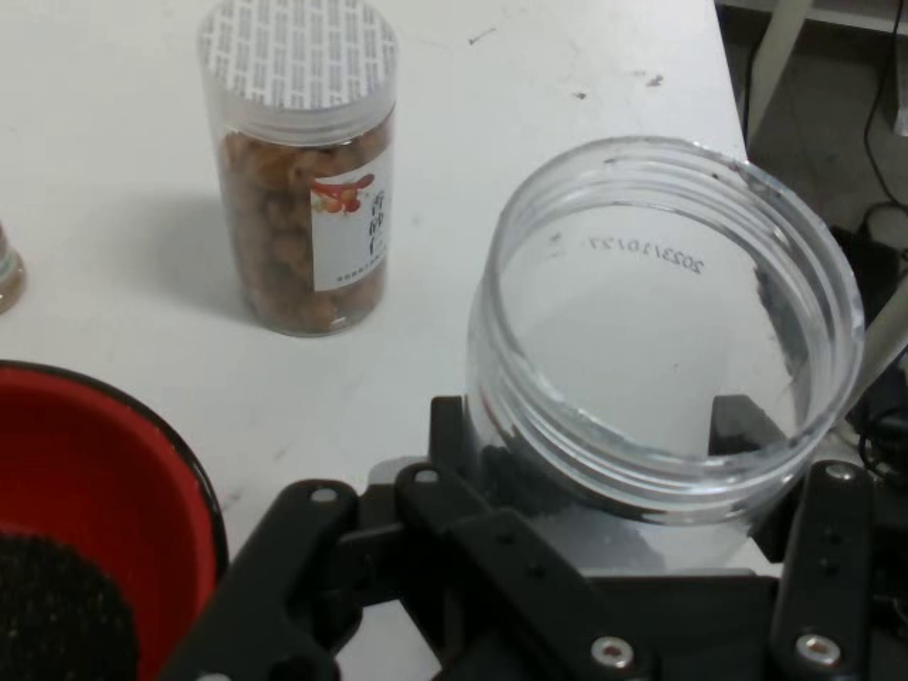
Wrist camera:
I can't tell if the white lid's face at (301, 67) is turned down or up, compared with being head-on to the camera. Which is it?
up
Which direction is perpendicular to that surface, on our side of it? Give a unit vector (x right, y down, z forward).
x=0.10, y=-0.54, z=-0.83
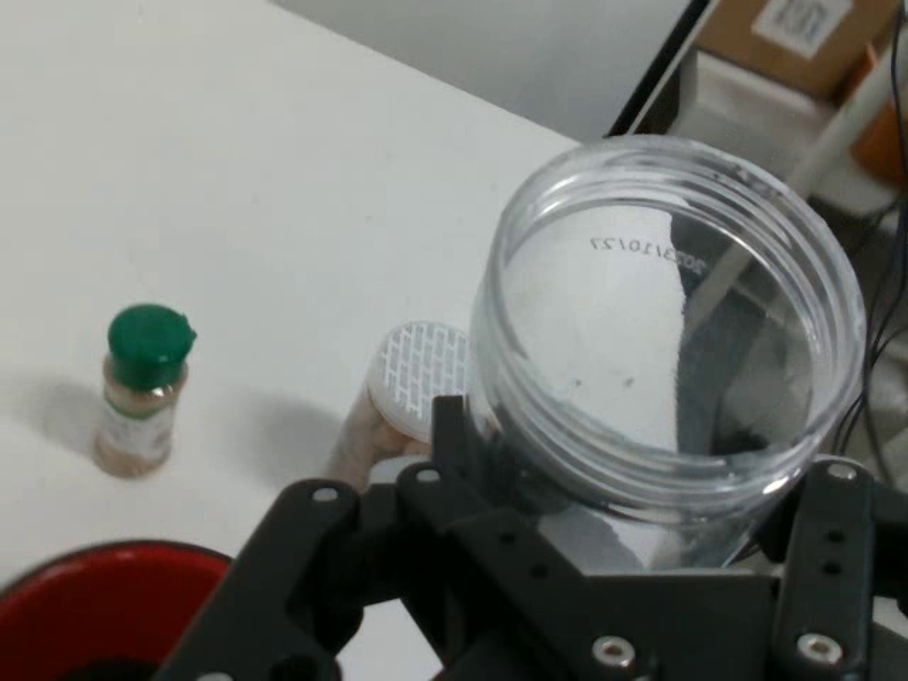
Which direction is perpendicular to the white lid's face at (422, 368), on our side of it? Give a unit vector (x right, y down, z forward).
x=0.36, y=-0.58, z=-0.73
